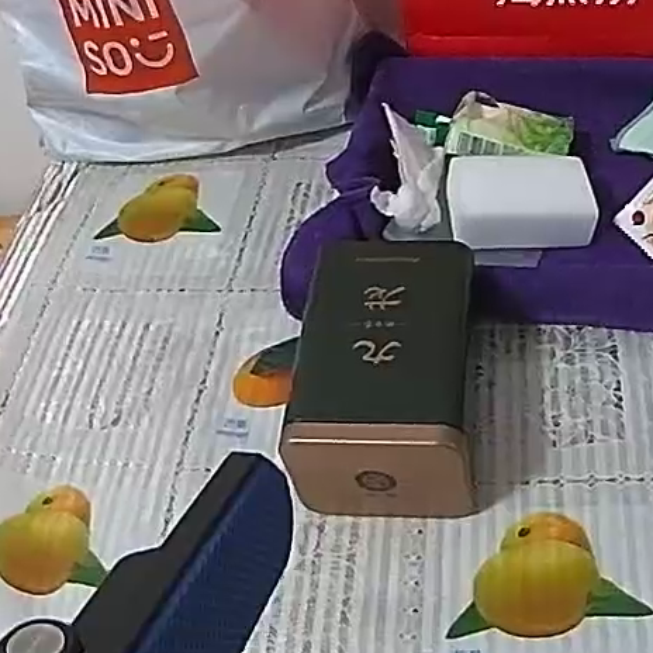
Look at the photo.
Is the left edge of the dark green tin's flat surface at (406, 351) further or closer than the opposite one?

Further.

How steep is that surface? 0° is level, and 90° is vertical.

0°.

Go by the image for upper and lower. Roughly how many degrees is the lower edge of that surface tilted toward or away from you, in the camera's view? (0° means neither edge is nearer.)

Toward by 39°.

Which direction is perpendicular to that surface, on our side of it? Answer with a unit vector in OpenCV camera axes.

(-0.18, -0.65, -0.74)

